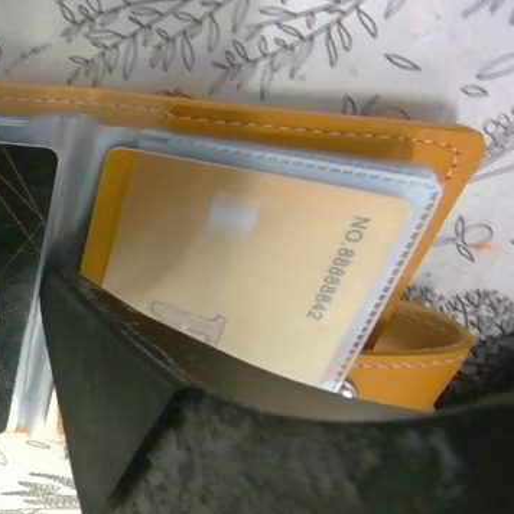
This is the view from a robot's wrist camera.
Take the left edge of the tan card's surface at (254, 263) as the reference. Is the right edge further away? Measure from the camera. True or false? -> true
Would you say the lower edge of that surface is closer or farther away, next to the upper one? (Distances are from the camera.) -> farther away
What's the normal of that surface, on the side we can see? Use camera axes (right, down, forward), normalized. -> [0.21, 0.48, -0.85]
